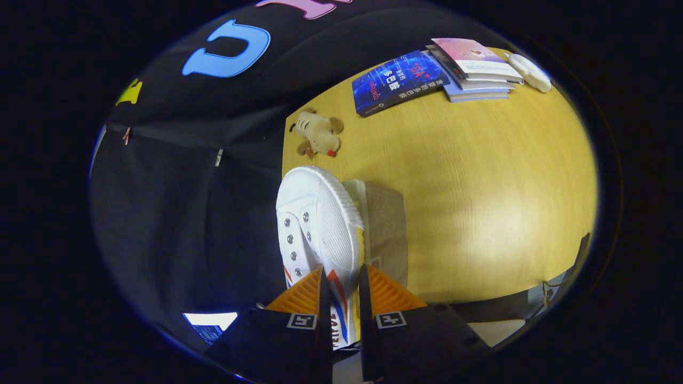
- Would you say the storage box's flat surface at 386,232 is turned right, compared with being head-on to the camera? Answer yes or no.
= yes
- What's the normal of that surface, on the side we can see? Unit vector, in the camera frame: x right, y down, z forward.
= (0.79, -0.14, -0.60)
